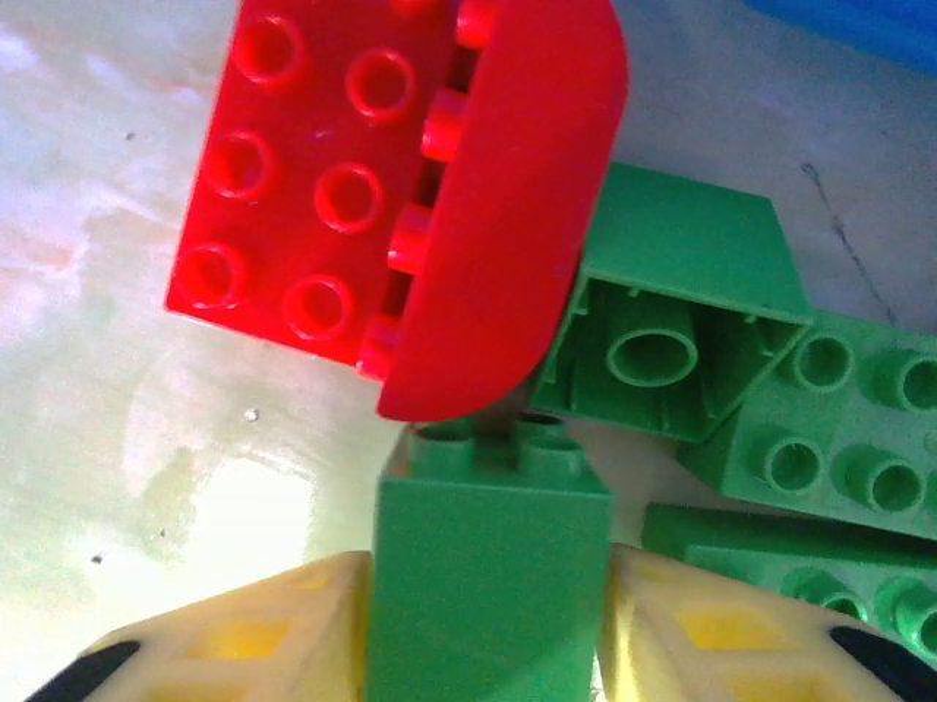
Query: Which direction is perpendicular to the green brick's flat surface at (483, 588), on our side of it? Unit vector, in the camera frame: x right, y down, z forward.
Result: (-0.02, 0.09, -1.00)
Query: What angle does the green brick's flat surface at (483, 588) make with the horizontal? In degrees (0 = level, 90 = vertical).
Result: 2°
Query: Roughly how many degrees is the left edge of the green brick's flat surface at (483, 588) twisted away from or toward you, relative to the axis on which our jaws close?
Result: 0°
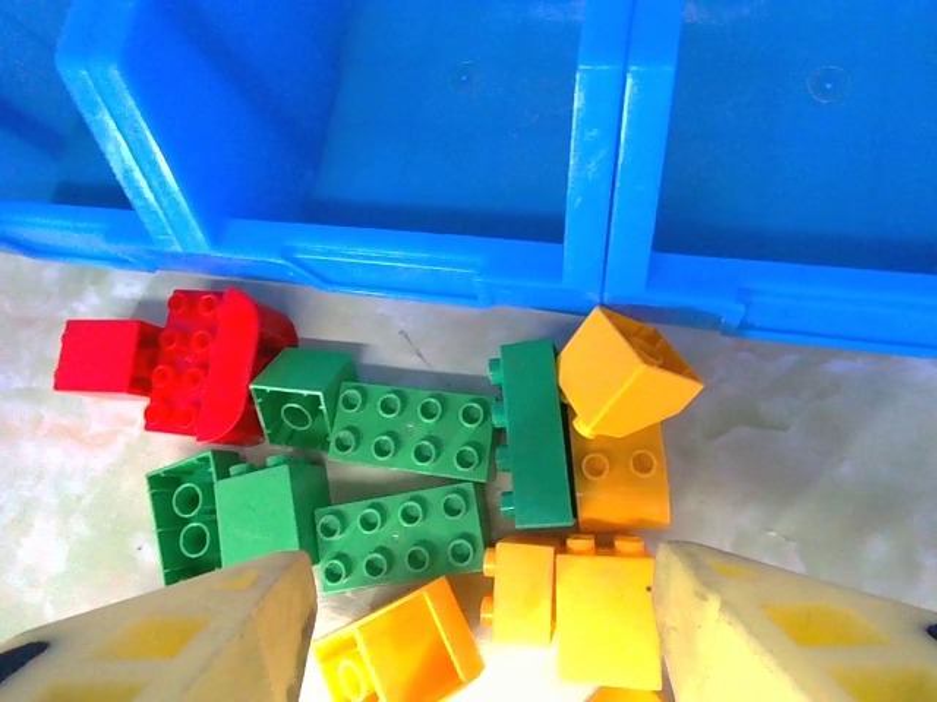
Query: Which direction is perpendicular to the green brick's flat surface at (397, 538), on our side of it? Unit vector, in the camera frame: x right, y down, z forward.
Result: (-0.22, -0.23, -0.95)
